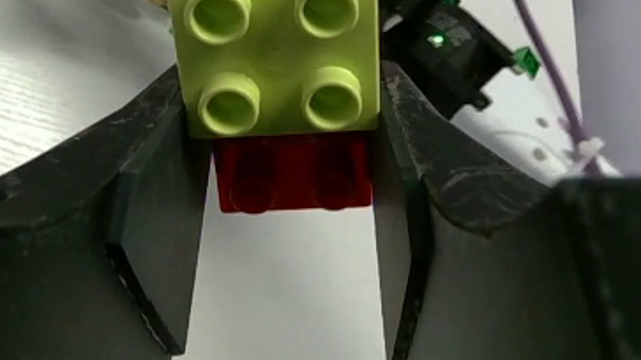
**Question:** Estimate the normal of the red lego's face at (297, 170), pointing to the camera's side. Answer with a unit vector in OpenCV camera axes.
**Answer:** (0.07, 0.66, -0.75)

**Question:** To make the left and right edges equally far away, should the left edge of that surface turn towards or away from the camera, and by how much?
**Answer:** Turn it away from the camera by 3°

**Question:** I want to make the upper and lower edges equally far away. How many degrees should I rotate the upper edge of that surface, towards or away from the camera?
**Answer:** Turn it away from the camera by 40°

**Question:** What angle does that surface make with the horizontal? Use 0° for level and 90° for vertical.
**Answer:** 57°

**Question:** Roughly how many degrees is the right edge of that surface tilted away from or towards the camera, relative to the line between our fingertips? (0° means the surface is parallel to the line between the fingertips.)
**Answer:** Away by 5°

